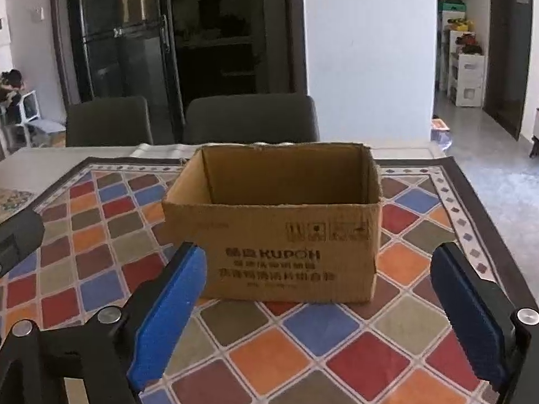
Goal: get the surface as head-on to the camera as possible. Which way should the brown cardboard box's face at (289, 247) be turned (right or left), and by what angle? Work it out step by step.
Normal (right, down, forward): x=-0.16, y=0.57, z=-0.81
Result: turn it right by 8 degrees
